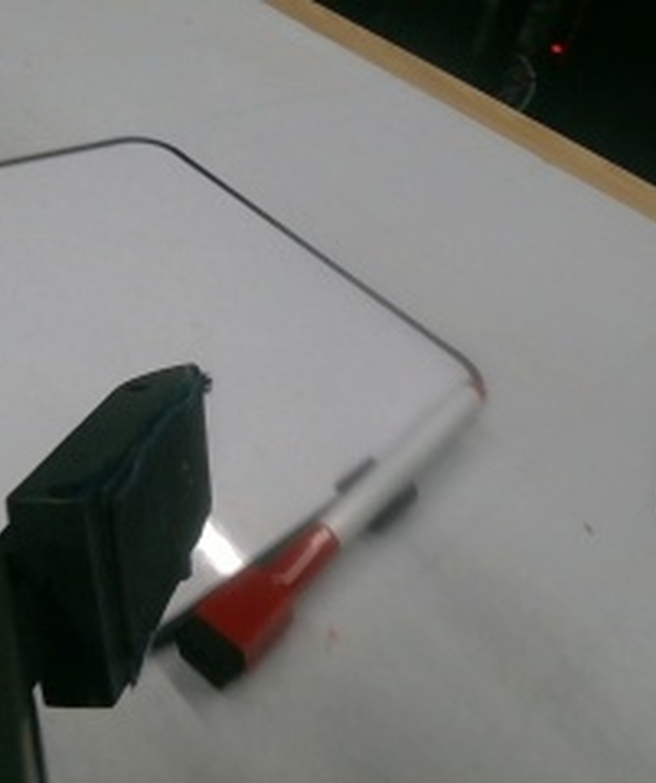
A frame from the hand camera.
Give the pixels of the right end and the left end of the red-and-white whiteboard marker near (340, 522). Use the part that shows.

(476, 388) and (193, 667)

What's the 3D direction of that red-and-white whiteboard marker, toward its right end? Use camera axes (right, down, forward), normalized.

(0.61, -0.46, 0.64)

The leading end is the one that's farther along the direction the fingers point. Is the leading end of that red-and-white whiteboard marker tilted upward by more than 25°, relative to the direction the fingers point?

no

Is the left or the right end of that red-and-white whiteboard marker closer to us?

the left end

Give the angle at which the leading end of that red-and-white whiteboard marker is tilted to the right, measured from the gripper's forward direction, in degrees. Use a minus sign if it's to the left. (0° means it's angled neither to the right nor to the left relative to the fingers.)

35

